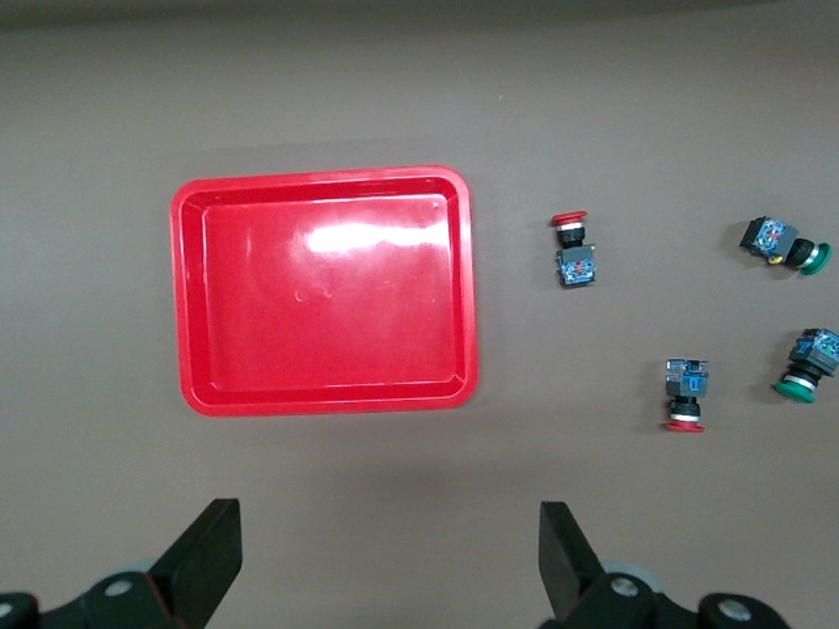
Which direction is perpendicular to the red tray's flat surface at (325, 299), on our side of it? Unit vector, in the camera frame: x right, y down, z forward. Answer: x=-0.04, y=0.03, z=-1.00
